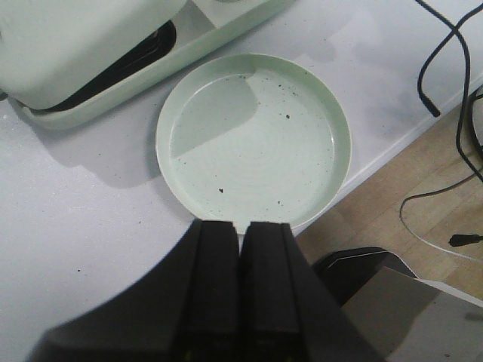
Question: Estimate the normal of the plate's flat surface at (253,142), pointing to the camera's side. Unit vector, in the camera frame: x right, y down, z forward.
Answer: x=0.06, y=-0.27, z=-0.96

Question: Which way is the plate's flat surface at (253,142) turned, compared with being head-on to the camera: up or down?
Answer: up

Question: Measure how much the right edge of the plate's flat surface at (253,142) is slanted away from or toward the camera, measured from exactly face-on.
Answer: 6° away

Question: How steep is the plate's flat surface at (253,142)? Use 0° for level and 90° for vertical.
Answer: 2°

